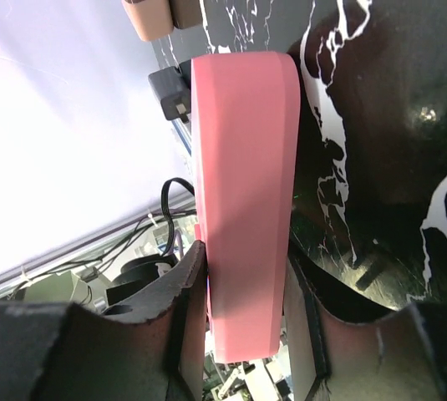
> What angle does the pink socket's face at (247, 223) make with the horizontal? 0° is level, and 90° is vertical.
74°
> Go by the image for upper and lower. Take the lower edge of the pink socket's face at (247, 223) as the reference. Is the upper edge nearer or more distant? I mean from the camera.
nearer
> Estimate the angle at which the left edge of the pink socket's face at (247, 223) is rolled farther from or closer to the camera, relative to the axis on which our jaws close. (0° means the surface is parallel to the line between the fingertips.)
7° closer to the camera
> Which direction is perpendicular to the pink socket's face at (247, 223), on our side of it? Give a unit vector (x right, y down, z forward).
(0.06, 0.51, -0.86)
